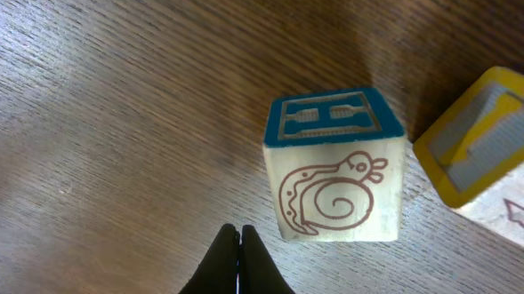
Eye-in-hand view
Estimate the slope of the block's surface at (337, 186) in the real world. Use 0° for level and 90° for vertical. 4°
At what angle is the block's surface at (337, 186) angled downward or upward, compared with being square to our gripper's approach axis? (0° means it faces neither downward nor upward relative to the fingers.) 1° downward
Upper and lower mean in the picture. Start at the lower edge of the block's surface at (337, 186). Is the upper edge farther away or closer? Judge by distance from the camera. Closer
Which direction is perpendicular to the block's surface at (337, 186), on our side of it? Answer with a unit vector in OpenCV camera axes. [-0.14, 0.46, -0.87]
